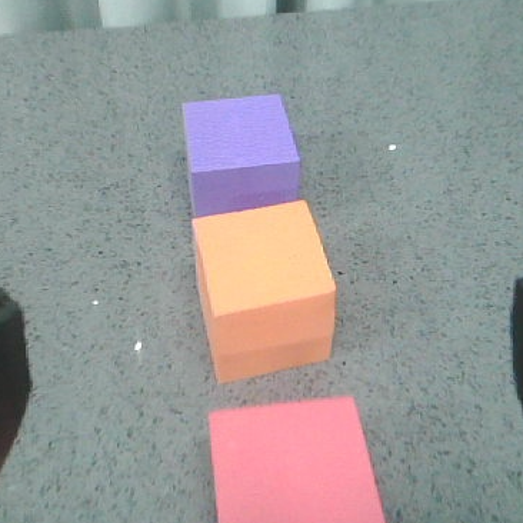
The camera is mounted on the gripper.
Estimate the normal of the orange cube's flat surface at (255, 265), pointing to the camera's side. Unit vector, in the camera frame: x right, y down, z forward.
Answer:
(0.00, -0.62, -0.78)
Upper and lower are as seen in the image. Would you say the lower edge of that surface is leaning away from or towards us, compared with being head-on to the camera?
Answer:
Towards us.
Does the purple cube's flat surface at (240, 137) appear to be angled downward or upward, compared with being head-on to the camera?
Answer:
Upward.
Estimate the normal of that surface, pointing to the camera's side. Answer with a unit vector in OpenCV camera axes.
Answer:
(0.01, -0.60, -0.80)
